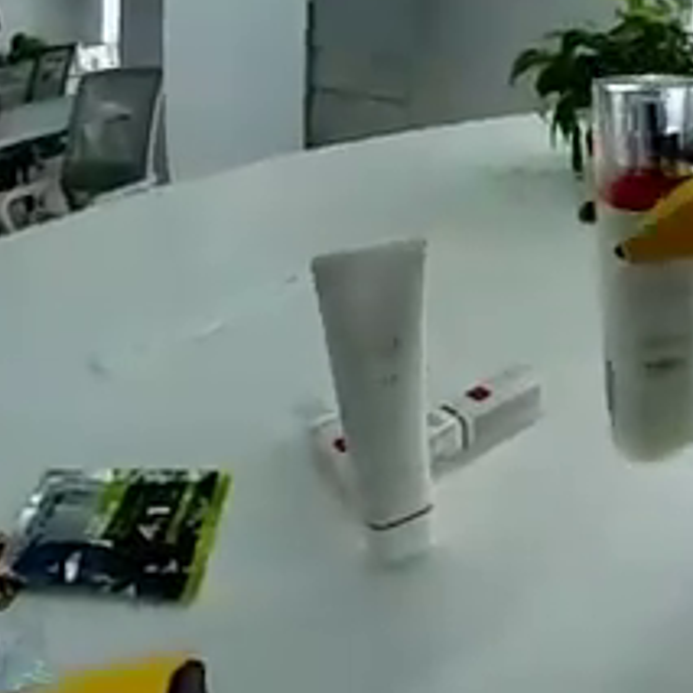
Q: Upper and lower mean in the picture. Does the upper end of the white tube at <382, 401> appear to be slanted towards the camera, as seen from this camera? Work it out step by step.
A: Ends: upper <370, 242>; lower <404, 559>
Axis, lower to upper (right, down, forward): [-0.10, -0.89, -0.43]
Result: Yes.
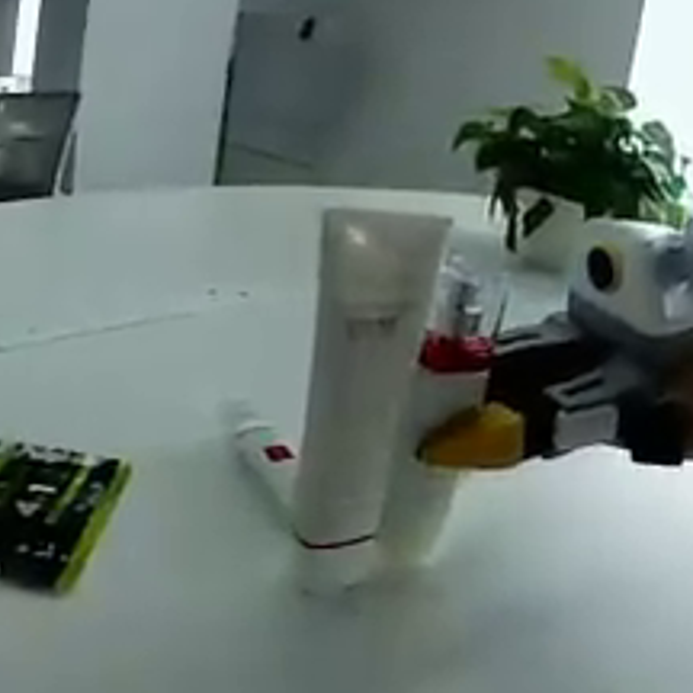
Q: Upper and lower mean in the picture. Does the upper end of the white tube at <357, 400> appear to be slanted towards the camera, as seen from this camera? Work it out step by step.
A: Ends: upper <393, 209>; lower <321, 591>
Axis, lower to upper (right, down, forward): [0.16, -0.92, -0.35]
Result: Yes.
